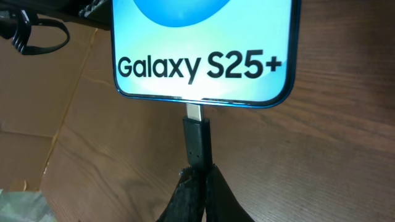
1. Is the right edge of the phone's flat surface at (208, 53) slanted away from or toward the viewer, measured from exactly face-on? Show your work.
Normal (right, down, forward): [-0.44, 0.15, -0.89]
Result: Toward the viewer
